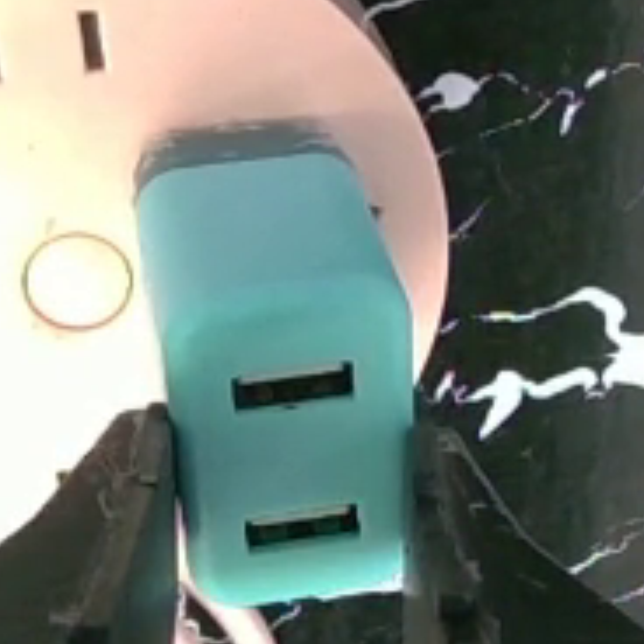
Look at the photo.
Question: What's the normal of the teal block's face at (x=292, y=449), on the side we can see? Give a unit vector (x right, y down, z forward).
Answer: (0.15, 0.47, -0.87)

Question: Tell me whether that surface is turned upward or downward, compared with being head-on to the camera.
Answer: downward

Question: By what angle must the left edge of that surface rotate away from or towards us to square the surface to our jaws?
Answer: turn it 8° away from us

